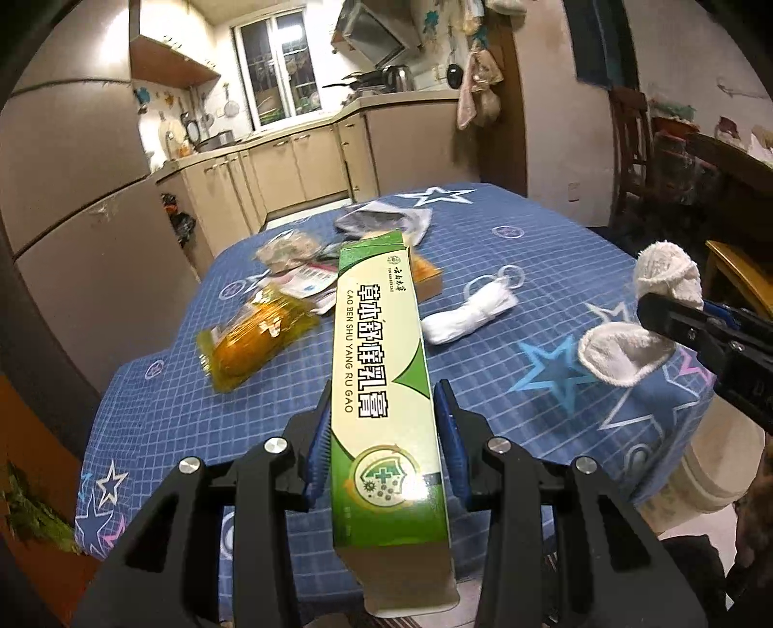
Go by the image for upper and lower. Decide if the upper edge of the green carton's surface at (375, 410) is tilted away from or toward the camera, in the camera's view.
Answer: Away from the camera.
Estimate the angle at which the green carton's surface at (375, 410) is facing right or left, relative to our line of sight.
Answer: 5 degrees left.
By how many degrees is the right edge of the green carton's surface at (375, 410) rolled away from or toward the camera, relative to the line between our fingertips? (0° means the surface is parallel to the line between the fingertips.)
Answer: 3 degrees toward the camera.
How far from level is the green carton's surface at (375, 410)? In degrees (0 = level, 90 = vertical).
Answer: 12 degrees.
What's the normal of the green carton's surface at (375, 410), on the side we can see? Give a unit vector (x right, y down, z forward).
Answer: (-0.05, -0.66, -0.75)
